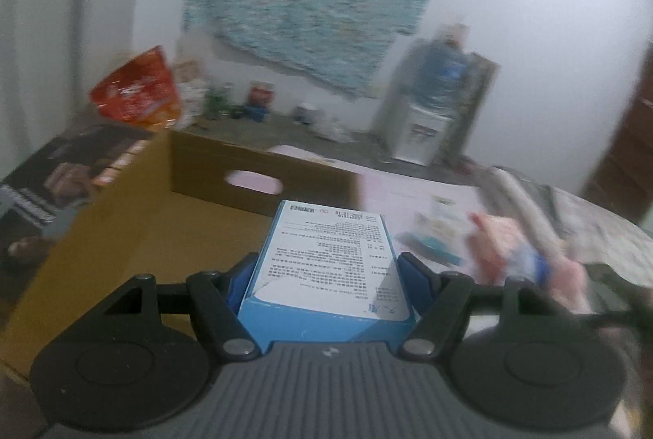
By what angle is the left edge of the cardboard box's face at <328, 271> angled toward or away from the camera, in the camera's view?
8° toward
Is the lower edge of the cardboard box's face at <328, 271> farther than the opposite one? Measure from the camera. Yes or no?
no
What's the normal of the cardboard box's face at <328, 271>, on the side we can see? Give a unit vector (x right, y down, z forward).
x=0.10, y=-0.80, z=-0.59
